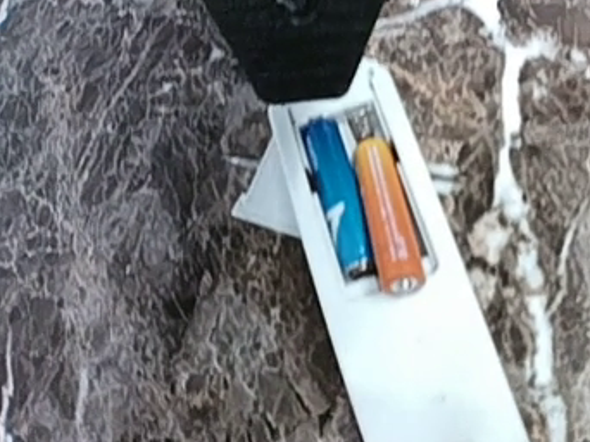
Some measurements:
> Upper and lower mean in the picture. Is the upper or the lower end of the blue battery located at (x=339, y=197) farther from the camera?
Upper
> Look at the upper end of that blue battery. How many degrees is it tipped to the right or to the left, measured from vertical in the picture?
16° left
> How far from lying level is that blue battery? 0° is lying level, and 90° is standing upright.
4°
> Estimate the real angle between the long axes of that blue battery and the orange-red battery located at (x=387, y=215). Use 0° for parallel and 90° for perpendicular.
5°
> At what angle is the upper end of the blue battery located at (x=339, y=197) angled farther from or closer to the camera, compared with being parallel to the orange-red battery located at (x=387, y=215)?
3° closer
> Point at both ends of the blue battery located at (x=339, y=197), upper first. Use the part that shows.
(x=317, y=118) and (x=362, y=276)
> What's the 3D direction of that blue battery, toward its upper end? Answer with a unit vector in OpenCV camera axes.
(-0.21, -0.86, 0.46)
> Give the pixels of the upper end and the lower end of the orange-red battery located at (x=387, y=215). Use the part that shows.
(x=368, y=137) and (x=406, y=293)
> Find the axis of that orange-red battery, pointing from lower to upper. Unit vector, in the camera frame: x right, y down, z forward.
(-0.13, -0.86, 0.50)
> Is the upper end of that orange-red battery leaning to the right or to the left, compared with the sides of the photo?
Left
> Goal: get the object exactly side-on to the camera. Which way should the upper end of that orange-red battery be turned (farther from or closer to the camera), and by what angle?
Turn it 29° closer to the camera
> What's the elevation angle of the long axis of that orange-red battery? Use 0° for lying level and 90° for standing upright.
8°
